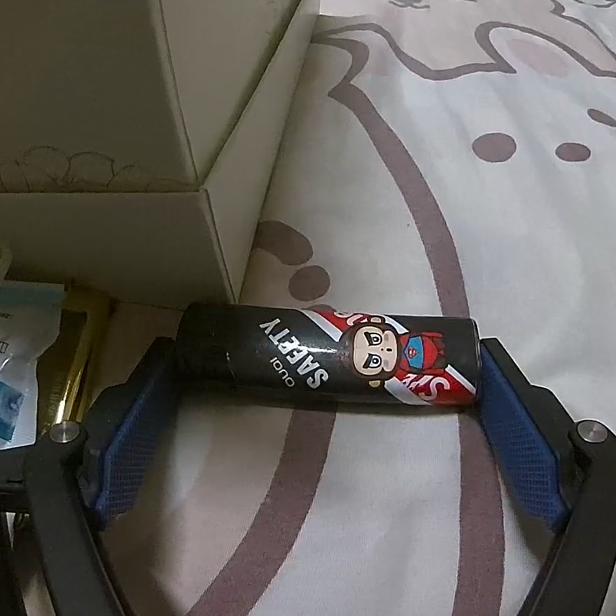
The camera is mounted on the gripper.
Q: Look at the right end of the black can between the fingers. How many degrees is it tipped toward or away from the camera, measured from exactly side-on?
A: 4° toward the camera
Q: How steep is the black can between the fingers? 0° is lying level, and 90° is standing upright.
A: 0°
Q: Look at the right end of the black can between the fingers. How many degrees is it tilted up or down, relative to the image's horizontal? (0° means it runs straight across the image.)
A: 5° down
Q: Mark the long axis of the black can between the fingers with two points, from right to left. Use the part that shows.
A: [480, 364] and [176, 338]
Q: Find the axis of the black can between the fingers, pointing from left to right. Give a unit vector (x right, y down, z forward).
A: (0.99, 0.08, -0.12)
